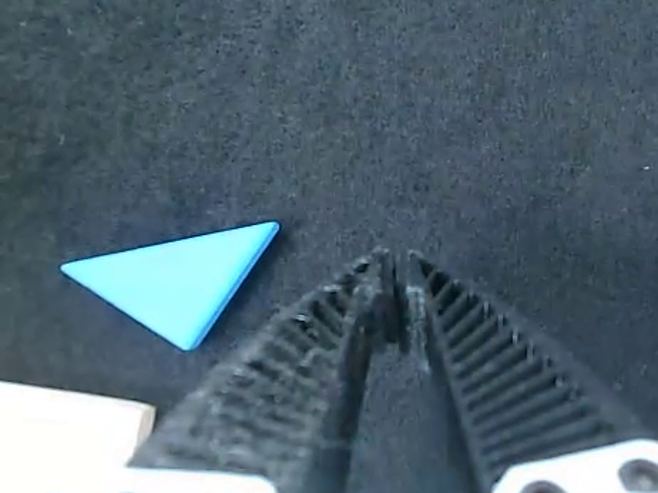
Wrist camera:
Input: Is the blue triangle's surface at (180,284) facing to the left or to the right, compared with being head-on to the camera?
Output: Left.
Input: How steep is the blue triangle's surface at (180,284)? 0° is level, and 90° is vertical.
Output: 1°.
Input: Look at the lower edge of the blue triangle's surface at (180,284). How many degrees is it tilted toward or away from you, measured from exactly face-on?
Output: Toward by 3°.
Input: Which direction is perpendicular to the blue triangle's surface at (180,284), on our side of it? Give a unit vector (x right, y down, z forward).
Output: x=-0.10, y=-0.10, z=-0.99
